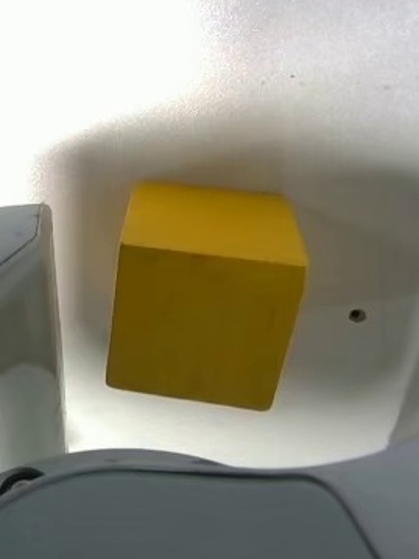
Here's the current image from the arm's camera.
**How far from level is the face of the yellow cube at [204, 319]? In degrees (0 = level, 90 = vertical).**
3 degrees

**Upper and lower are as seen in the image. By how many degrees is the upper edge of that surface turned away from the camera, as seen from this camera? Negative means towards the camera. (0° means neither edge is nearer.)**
-30

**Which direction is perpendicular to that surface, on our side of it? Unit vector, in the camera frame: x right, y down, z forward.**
(0.03, 0.45, -0.89)

